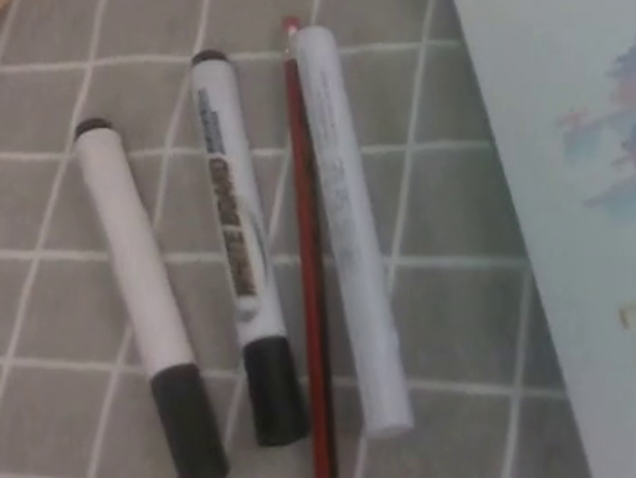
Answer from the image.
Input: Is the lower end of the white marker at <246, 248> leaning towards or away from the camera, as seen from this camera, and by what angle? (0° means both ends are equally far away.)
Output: 28 deg towards
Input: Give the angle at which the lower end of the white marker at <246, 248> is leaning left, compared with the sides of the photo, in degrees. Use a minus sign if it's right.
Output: -11
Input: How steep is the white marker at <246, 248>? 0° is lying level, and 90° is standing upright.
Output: 2 deg
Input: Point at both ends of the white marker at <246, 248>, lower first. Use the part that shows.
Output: <285, 445> and <206, 51>
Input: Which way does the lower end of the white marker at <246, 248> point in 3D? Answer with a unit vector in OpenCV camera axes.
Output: x=0.20, y=0.87, z=-0.46
